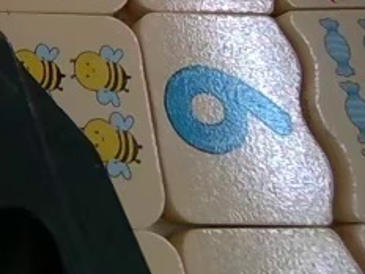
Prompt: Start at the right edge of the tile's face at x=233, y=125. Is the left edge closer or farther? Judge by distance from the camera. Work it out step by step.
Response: Normal (right, down, forward): [0.45, -0.21, -0.87]
Result: closer

